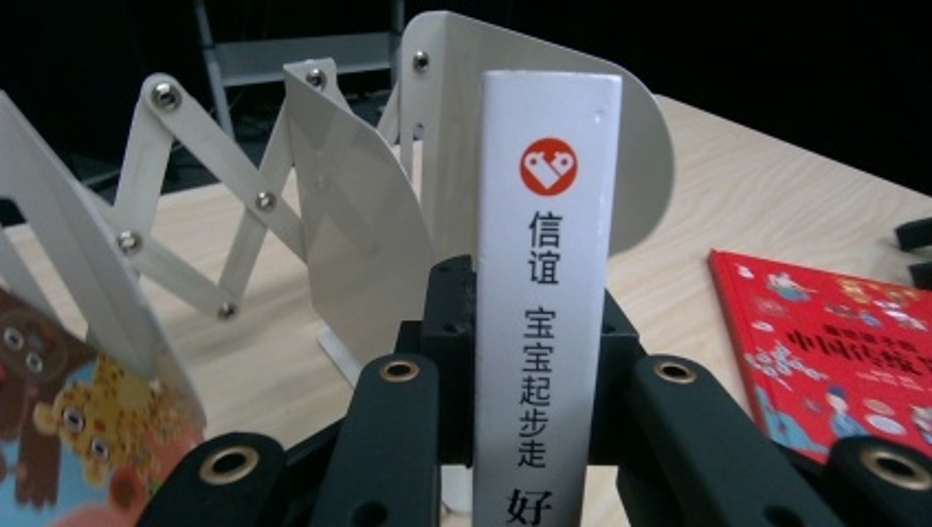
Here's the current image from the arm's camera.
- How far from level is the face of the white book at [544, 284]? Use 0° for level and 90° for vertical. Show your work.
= Normal (right, down, forward): [-0.03, 0.27, -0.96]
Up: [0.06, -0.81, -0.58]
Result: 70 degrees
